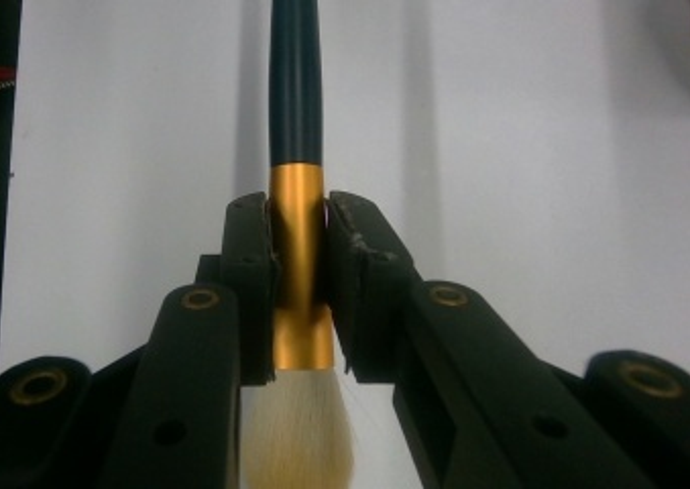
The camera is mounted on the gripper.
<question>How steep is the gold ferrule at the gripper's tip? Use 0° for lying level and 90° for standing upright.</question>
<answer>1 deg.</answer>
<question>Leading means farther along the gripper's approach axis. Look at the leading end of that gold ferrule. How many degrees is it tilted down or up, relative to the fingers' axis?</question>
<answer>62 deg up.</answer>
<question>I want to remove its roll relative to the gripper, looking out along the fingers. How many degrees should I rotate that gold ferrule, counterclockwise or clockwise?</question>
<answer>Turn it 2 deg clockwise.</answer>
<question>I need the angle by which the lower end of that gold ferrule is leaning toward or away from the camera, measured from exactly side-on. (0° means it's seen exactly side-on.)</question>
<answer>8 deg toward the camera.</answer>
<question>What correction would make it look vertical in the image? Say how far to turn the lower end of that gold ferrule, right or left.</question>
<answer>Turn it 2 deg left.</answer>
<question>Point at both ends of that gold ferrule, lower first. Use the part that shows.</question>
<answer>(x=304, y=367) and (x=296, y=163)</answer>
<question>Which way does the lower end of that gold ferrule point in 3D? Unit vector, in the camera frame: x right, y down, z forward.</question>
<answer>[0.06, 0.98, -0.17]</answer>
